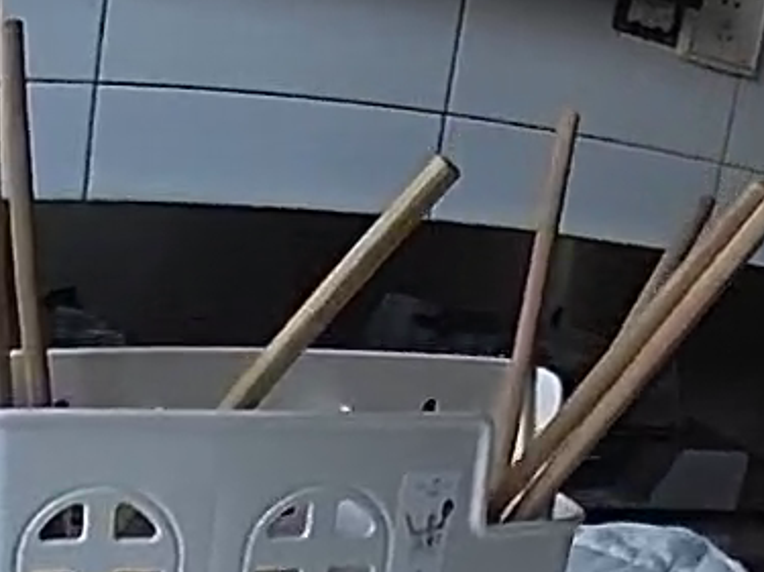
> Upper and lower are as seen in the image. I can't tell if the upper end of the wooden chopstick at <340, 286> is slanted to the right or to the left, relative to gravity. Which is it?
to the right
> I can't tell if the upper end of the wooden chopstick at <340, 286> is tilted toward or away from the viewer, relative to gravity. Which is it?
toward the viewer
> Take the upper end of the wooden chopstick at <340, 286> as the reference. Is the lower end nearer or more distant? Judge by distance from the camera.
more distant
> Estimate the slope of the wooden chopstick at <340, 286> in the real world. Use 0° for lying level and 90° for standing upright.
57 degrees
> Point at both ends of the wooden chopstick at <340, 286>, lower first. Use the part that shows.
<231, 412> and <453, 163>
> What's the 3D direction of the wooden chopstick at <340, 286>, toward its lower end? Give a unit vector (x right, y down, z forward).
x=-0.64, y=0.73, z=0.25
